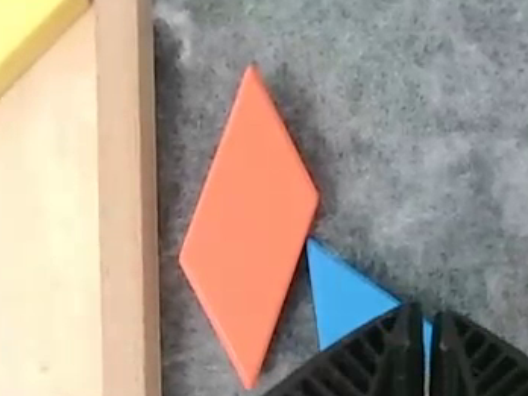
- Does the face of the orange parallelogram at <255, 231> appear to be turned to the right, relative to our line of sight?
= no
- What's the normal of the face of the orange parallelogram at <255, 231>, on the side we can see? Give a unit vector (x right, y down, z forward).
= [-0.13, -0.02, -0.99]
